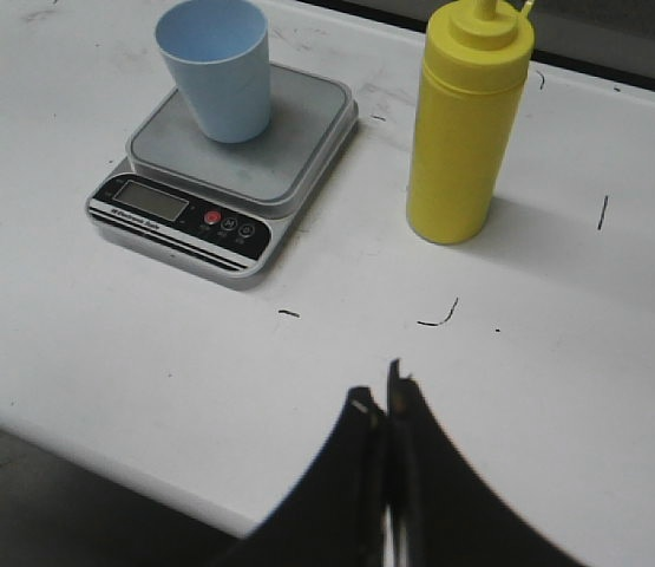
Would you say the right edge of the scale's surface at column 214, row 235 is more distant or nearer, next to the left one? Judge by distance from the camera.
nearer
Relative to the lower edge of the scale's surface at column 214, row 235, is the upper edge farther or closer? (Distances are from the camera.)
farther
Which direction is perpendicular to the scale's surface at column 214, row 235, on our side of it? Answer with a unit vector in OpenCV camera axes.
(-0.10, -0.44, -0.89)
